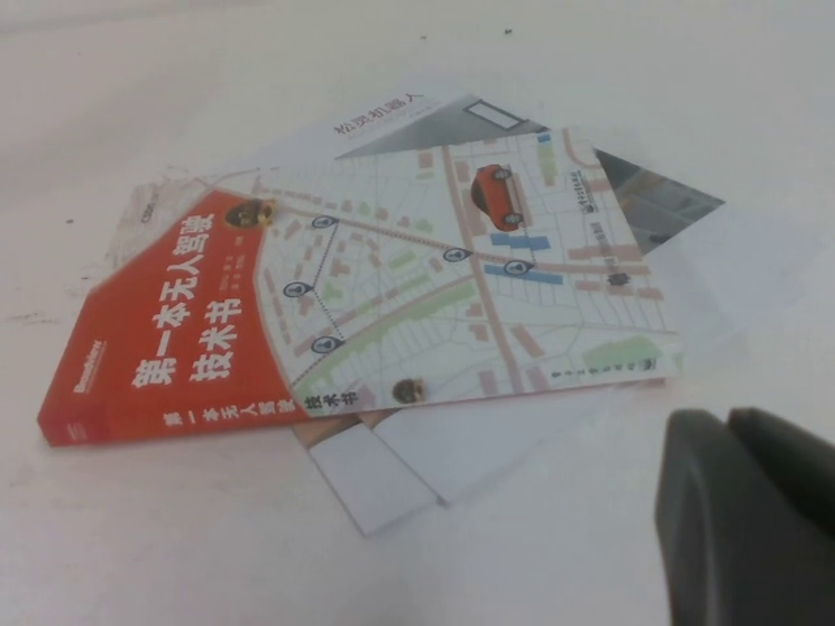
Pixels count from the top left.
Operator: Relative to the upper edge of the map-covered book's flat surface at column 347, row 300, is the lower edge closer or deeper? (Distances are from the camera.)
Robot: Closer.
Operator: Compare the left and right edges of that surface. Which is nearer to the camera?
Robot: The right edge.
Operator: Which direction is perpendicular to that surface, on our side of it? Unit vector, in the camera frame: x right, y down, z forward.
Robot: x=-0.11, y=-0.76, z=-0.64
